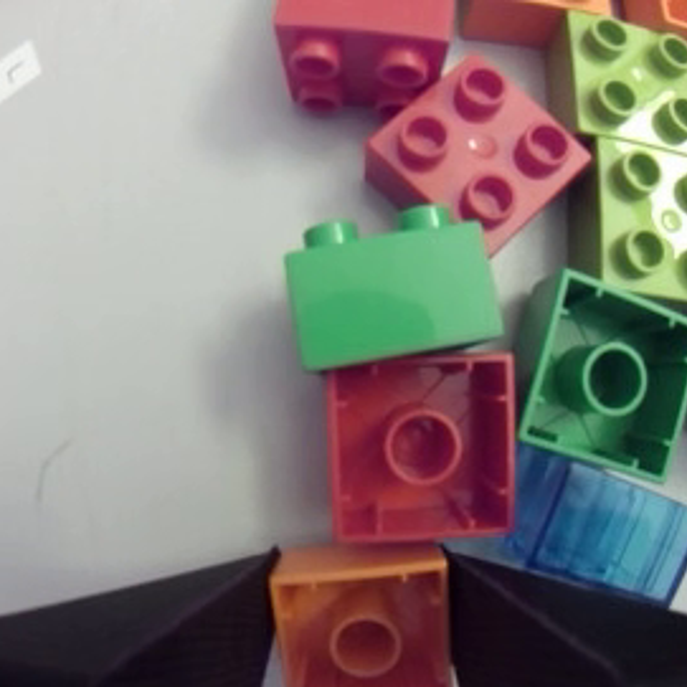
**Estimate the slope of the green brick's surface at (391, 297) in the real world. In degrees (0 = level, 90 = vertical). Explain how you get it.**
Normal (right, down, forward): (-0.11, -0.06, -0.99)
Up: (-0.03, -0.06, -1.00)
Result: 5 deg

